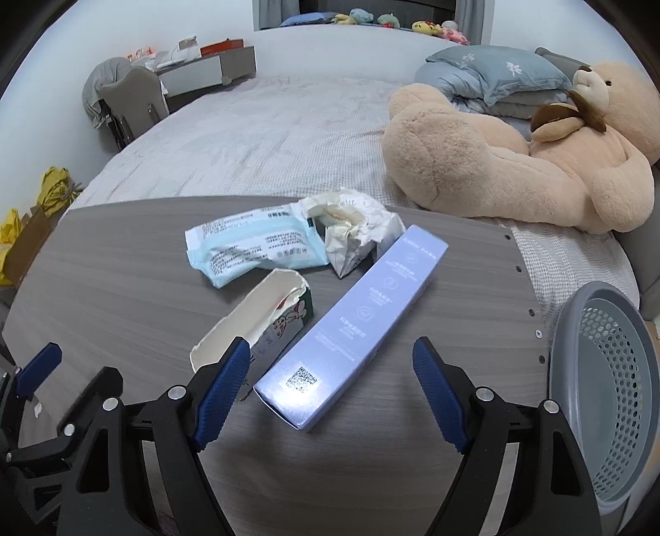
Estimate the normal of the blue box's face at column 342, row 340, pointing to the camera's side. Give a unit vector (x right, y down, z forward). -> x=0.03, y=-0.59, z=-0.81
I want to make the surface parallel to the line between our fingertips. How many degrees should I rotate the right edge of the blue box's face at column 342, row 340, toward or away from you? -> Turn it 2 deg toward me.
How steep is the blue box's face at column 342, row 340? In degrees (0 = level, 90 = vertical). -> 2 deg.
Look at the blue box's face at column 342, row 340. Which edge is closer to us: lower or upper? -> The lower edge.
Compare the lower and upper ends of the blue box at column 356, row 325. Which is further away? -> The upper end.
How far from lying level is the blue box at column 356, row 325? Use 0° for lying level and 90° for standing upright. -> 1 deg.
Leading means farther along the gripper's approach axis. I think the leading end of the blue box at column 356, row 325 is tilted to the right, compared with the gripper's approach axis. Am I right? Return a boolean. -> True
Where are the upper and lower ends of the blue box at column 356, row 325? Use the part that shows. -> column 433, row 232 and column 274, row 412
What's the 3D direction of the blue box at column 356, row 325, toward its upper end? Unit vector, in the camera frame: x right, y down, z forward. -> x=0.65, y=-0.60, z=0.46
